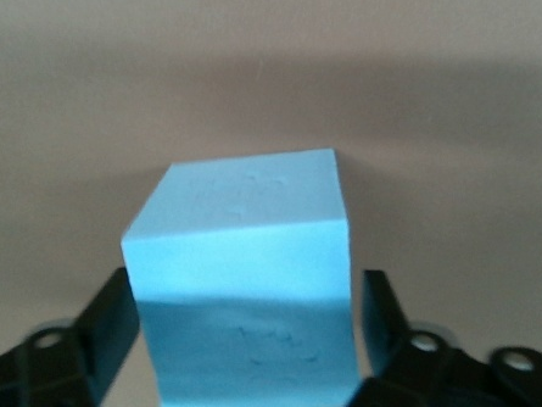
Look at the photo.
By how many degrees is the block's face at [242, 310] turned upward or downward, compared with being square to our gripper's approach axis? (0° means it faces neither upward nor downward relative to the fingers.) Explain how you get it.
Normal (right, down, forward): x=-0.04, y=0.38, z=-0.92
Fingers: x=0.02, y=-0.29, z=0.96
Result: 5 degrees downward
